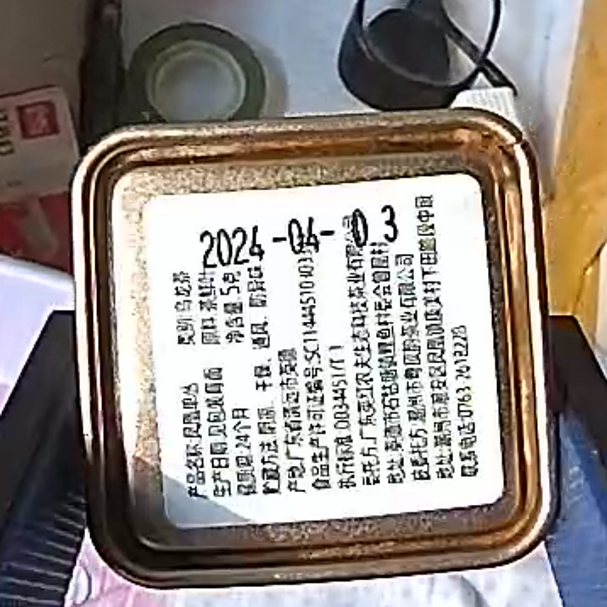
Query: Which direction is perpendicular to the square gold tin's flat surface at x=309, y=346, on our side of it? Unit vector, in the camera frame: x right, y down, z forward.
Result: (0.02, 0.00, -1.00)
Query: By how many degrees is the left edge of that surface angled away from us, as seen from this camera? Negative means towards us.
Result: -2
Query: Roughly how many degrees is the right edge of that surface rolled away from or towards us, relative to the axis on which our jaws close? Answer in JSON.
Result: {"direction": "away", "degrees": 1}
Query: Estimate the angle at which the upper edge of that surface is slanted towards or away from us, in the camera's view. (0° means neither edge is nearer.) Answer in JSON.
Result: {"direction": "towards", "degrees": 2}
